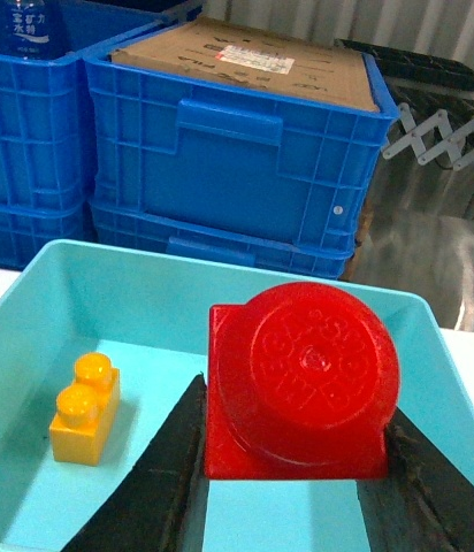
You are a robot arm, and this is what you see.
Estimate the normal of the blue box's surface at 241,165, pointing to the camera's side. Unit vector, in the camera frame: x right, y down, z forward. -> [-0.15, 0.57, -0.81]
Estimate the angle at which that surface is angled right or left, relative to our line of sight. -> 9 deg left
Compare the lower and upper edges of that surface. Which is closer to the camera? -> Upper
